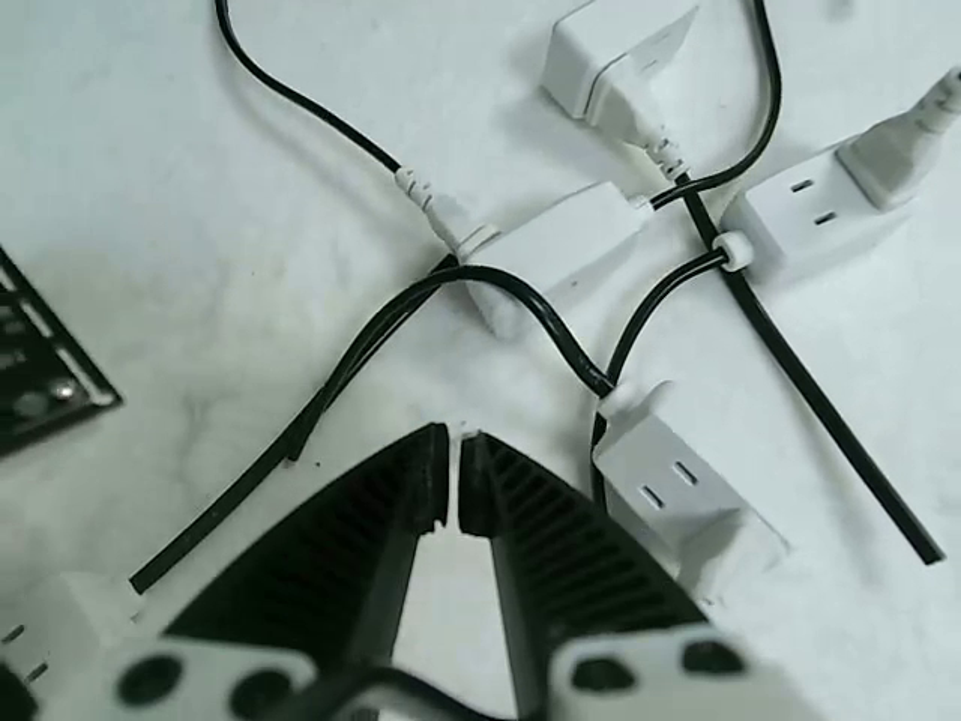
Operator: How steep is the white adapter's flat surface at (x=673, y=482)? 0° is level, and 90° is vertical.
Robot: 54°
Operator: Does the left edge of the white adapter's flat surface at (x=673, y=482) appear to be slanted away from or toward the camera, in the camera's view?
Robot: away
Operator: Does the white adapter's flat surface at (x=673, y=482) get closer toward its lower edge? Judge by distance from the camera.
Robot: no
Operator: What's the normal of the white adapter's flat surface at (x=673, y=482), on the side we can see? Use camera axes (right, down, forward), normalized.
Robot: x=-0.63, y=0.34, z=-0.69
